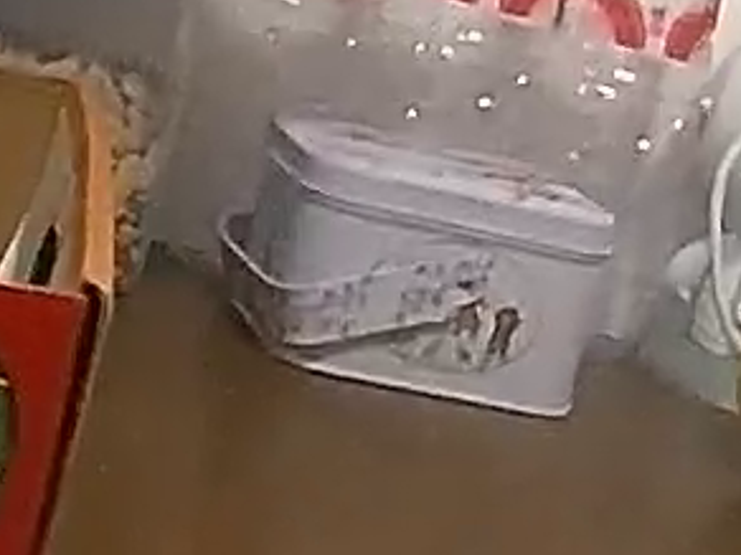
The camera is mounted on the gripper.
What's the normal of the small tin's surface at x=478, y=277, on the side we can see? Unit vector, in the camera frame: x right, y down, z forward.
(0.30, 0.21, -0.93)
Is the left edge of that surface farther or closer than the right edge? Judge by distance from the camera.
Closer
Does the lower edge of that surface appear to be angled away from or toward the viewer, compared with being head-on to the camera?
Away
